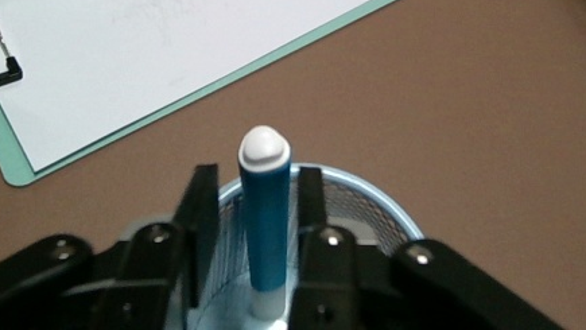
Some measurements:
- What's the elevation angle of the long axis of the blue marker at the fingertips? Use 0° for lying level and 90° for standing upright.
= 78°
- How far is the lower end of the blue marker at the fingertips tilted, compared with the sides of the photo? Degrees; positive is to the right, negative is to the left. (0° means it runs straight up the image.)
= 3
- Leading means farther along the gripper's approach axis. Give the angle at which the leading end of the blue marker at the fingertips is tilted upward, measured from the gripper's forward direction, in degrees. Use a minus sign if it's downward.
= -60
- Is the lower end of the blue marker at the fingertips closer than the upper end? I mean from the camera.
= No
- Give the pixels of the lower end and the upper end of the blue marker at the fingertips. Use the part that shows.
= (272, 321) and (261, 125)
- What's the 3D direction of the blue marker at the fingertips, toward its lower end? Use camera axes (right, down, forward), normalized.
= (0.00, 0.60, 0.80)
